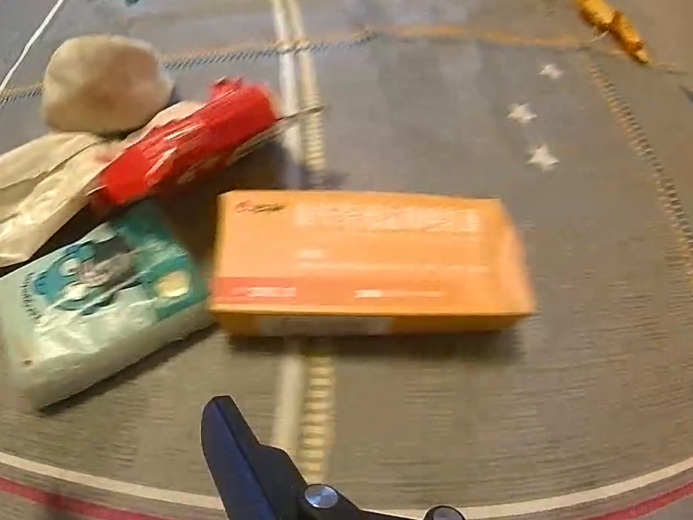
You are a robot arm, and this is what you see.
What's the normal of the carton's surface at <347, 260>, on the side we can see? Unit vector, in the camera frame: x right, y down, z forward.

x=0.05, y=-0.53, z=-0.84

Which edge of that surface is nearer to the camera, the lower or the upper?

the lower edge

